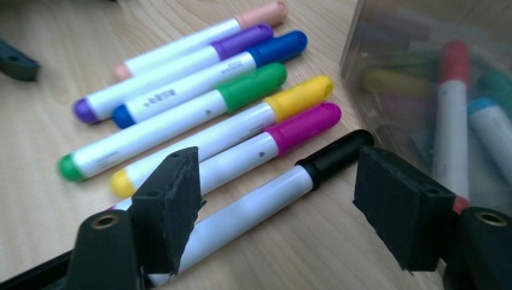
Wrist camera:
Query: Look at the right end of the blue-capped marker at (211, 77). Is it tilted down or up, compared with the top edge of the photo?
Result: up
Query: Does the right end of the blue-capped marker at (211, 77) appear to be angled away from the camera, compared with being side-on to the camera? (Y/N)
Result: Y
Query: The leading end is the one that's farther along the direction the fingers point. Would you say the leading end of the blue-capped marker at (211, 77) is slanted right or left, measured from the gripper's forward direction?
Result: right
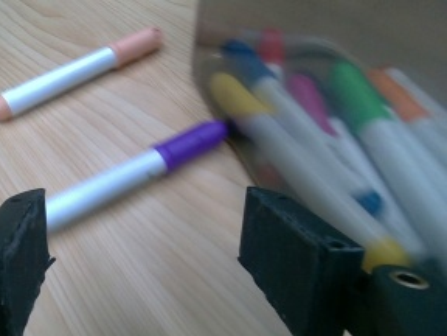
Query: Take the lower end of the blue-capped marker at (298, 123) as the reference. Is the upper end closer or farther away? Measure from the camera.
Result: farther away
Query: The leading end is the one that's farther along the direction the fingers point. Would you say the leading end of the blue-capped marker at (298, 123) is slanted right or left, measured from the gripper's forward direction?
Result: left
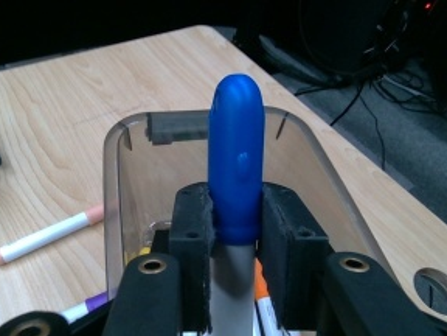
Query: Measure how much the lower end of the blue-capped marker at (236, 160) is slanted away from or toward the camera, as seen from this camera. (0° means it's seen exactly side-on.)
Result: 4 degrees away
